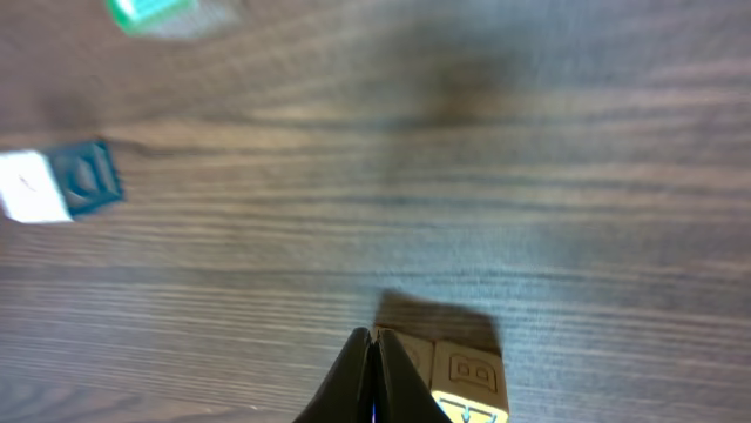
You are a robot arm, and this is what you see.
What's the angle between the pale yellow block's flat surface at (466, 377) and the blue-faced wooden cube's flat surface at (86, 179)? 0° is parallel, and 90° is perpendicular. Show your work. Normal (right, down, forward): [0.14, -0.91, -0.39]
Other normal: [0.98, -0.04, -0.22]
Result: 75°
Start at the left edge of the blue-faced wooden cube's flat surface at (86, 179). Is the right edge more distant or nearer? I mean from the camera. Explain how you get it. Normal (right, down, forward): [0.98, -0.04, -0.22]
Result: more distant
